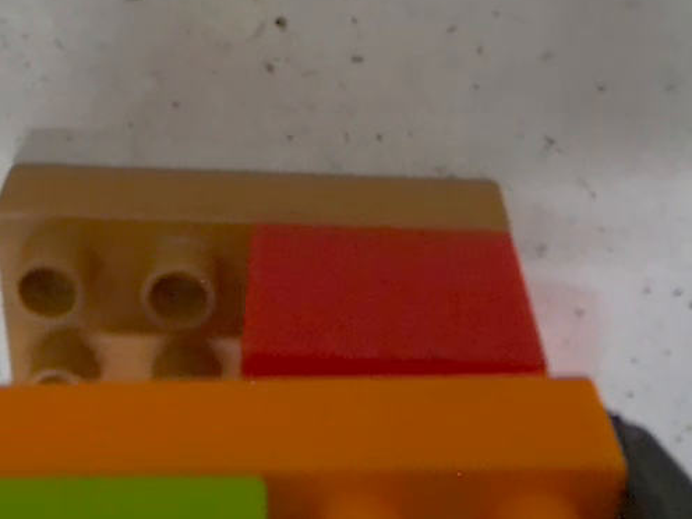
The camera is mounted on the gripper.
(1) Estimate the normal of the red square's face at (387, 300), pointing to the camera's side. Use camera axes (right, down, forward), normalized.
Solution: [0.04, -0.74, -0.67]
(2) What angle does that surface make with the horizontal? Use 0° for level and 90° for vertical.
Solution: 88 degrees
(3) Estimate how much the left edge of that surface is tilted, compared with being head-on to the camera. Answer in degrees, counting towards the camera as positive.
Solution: 5
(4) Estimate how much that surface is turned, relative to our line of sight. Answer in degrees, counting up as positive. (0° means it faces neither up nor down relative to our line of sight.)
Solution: 46
